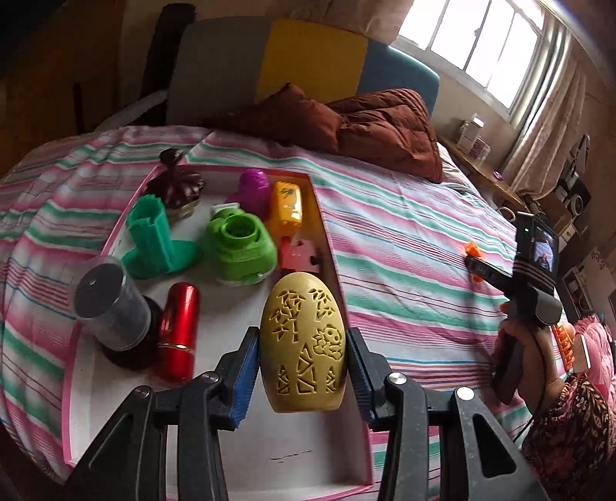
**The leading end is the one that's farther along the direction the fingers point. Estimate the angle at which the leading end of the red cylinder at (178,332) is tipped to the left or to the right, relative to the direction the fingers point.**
11 degrees left

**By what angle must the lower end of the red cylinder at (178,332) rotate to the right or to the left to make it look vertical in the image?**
turn it 6 degrees right

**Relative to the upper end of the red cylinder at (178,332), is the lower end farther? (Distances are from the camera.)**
no

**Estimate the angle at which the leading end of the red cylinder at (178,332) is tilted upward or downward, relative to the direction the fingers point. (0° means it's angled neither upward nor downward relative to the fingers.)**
36 degrees up

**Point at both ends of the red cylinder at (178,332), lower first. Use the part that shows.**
(174,383) and (185,282)

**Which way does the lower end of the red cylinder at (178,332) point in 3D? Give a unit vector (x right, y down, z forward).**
[0.17, 0.72, -0.68]

